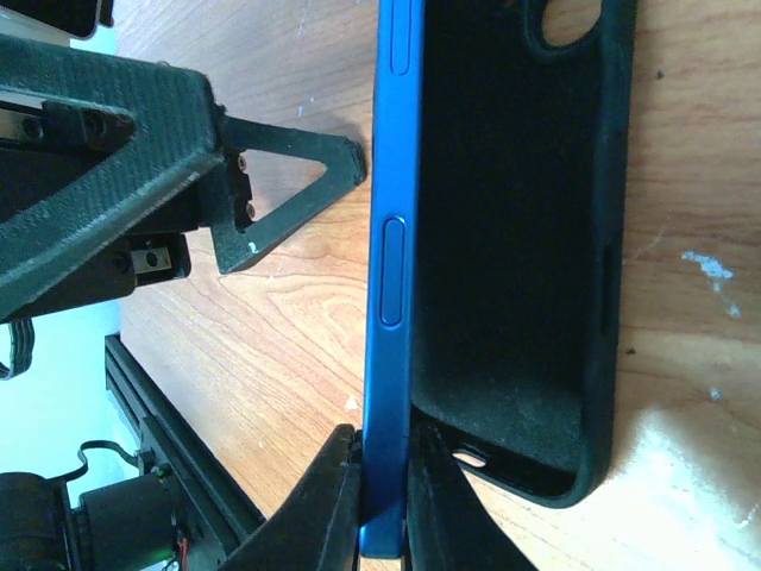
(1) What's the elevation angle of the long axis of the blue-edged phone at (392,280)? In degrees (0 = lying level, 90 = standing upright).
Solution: 7°
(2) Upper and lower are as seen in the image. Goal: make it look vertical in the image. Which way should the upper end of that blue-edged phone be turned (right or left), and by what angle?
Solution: Turn it 2° left
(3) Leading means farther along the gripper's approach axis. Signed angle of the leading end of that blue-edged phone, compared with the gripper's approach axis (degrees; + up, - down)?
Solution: 59
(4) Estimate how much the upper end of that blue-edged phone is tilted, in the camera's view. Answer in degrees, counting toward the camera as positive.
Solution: -5
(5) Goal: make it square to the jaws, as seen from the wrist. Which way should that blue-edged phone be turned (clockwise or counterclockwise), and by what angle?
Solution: Turn it 3° counterclockwise
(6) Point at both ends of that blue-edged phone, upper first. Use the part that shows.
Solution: (401,0) and (383,557)
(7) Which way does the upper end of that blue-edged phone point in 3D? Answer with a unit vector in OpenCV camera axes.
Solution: x=0.03, y=-1.00, z=0.05
